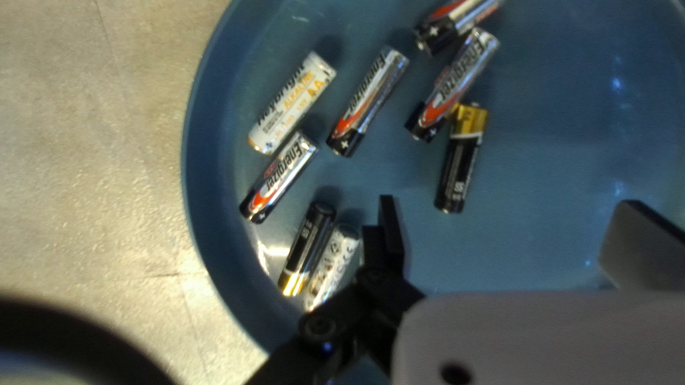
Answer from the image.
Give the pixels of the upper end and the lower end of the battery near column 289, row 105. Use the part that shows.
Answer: column 324, row 60 and column 255, row 149
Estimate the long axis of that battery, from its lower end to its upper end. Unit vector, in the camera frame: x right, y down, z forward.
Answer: x=0.64, y=-0.72, z=-0.27
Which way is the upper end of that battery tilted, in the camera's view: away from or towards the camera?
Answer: towards
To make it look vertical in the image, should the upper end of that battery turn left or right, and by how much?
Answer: turn it 38 degrees left
